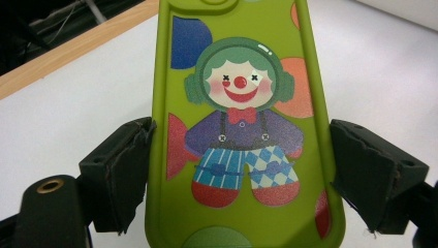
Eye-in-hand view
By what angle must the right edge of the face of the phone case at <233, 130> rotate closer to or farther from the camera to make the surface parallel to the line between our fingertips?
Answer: turn it closer to the camera by 2 degrees
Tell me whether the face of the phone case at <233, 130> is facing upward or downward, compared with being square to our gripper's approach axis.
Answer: upward
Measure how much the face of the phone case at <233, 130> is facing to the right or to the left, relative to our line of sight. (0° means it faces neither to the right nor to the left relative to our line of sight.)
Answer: to the right by 6 degrees
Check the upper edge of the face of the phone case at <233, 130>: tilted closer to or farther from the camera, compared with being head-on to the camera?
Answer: farther from the camera
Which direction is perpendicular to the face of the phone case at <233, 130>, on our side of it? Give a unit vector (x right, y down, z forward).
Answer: x=0.04, y=-0.27, z=-0.96
